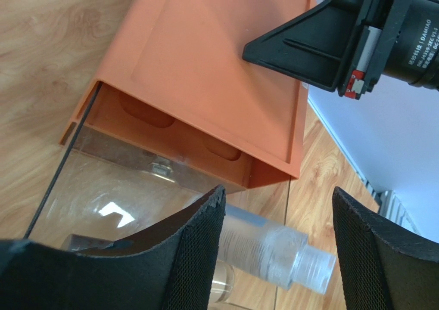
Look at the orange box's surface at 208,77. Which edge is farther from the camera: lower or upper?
upper
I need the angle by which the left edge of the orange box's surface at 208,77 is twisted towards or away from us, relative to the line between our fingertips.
44° towards
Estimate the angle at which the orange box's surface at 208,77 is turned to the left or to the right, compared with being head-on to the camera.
35° right
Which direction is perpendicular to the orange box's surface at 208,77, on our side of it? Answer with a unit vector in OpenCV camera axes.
x=0.54, y=-0.25, z=-0.81
